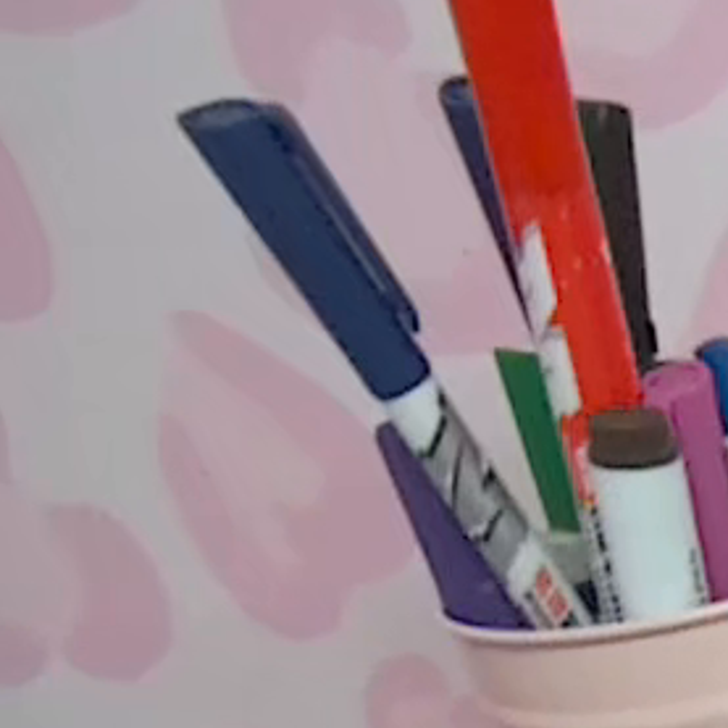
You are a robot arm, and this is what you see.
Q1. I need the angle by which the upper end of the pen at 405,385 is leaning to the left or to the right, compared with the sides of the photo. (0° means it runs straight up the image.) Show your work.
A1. Ends: upper 221,93; lower 563,634
Result: 32 deg left

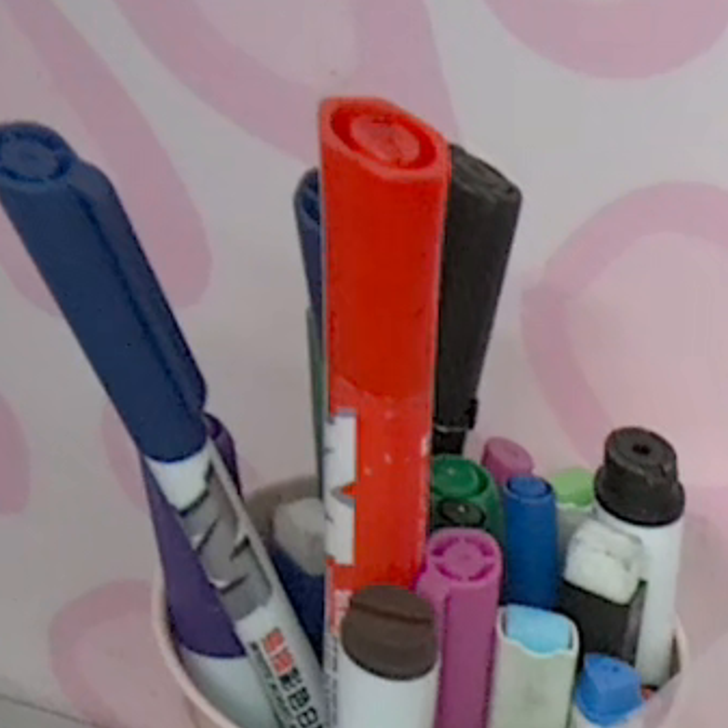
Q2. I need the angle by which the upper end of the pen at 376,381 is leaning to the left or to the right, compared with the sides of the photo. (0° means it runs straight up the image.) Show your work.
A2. Ends: upper 380,99; lower 373,632
Result: 1 deg right

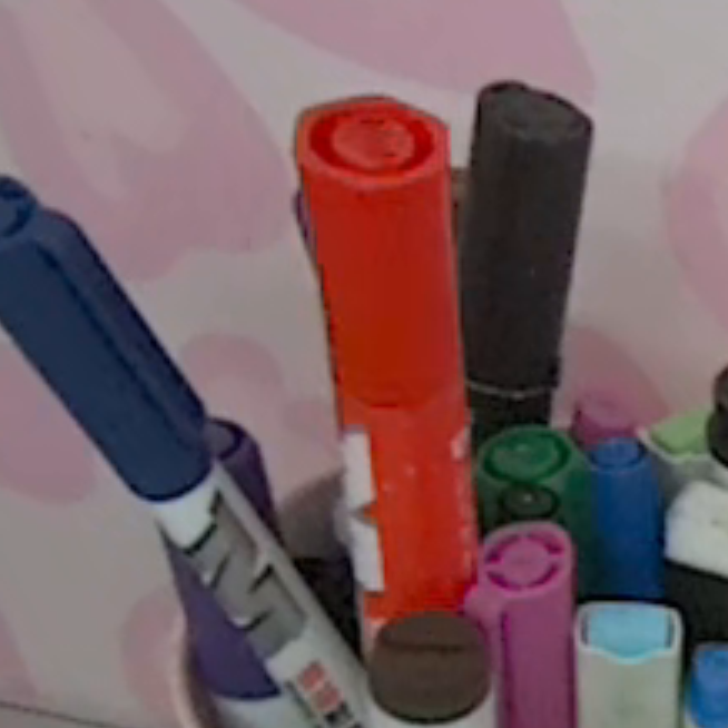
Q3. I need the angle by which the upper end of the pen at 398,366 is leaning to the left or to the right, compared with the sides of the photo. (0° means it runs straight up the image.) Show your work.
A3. Ends: upper 361,98; lower 434,622
Result: 8 deg left

